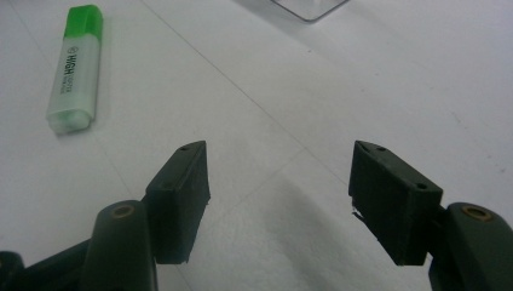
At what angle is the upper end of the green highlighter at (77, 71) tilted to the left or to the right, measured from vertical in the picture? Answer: 8 degrees right.
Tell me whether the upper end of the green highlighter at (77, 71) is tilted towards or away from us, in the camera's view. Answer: Away.
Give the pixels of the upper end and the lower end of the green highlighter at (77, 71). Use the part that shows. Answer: (87, 3) and (68, 135)
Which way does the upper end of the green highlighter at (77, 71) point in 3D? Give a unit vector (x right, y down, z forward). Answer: [-0.22, -0.85, 0.48]
